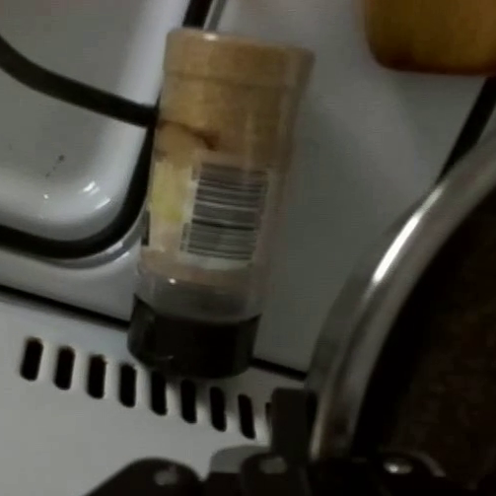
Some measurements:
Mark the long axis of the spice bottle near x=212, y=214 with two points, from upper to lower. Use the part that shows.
x=234, y=35 and x=191, y=377

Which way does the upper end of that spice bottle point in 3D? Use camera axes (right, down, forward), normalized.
x=0.14, y=-0.97, z=-0.21

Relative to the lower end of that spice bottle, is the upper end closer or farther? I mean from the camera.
closer

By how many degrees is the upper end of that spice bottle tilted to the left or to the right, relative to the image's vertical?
7° right

